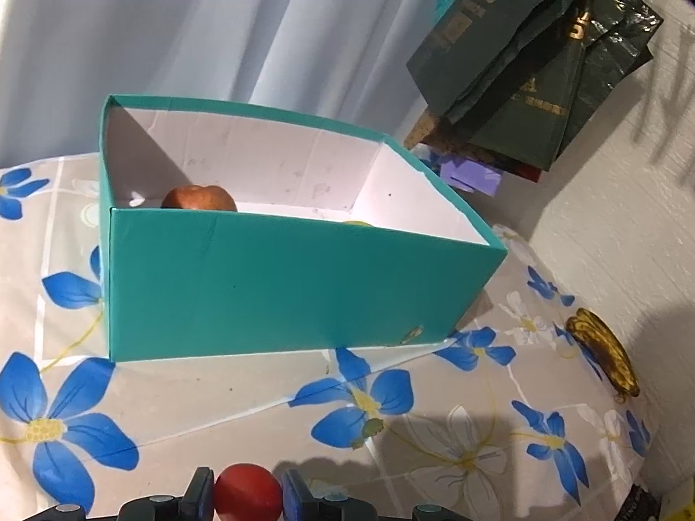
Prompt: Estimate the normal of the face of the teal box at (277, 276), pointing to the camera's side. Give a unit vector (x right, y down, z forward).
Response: [0.40, 0.64, -0.66]

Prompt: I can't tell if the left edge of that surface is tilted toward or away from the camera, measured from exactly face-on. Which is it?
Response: Toward

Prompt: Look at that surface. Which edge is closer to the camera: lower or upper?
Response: Upper

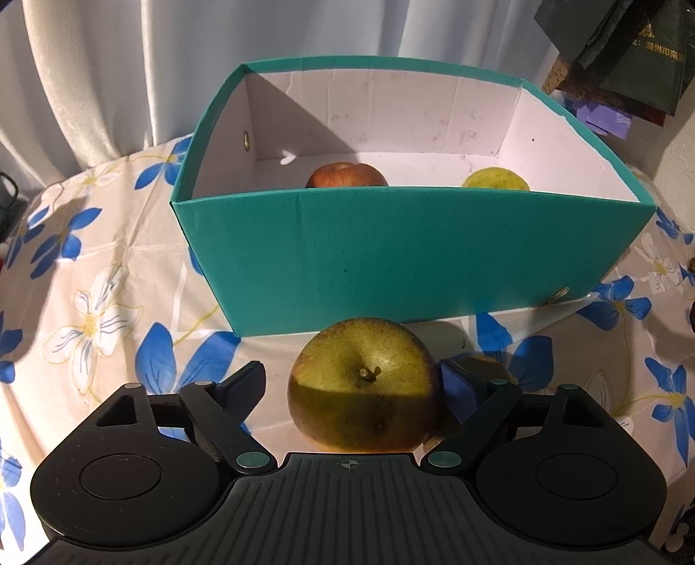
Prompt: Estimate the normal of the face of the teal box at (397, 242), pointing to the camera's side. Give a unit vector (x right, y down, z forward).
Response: [0.11, 0.81, -0.57]

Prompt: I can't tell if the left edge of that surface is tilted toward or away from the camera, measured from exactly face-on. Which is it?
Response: Toward

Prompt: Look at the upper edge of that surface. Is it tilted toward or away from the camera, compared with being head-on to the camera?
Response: Toward

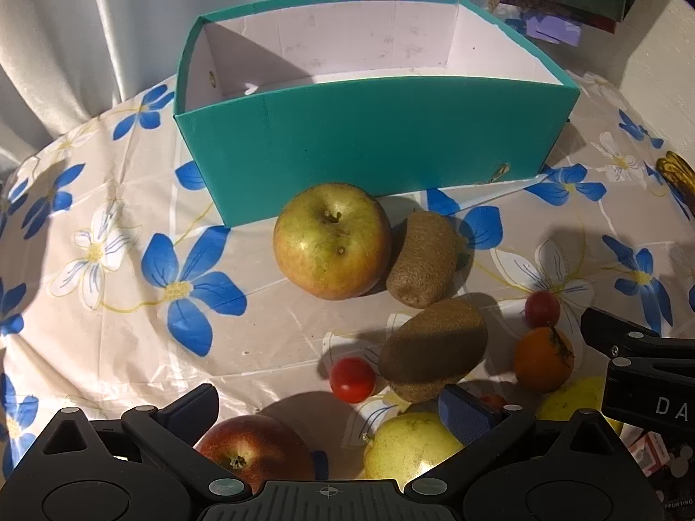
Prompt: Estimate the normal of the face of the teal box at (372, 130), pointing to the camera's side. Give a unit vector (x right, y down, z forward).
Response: [0.23, 0.85, -0.47]

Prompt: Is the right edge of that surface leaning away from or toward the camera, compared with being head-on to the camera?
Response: Away

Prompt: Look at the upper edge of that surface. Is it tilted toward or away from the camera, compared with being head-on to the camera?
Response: Toward

